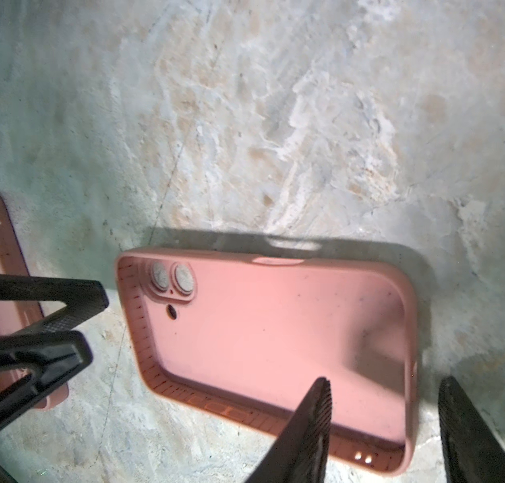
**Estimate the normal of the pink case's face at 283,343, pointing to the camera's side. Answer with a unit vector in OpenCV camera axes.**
(-0.70, 0.21, -0.68)

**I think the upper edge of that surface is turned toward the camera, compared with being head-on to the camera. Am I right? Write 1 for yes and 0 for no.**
1

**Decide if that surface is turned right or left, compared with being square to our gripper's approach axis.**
left

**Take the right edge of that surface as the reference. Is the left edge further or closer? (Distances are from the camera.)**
further

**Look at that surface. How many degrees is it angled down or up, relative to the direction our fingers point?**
up by 15°

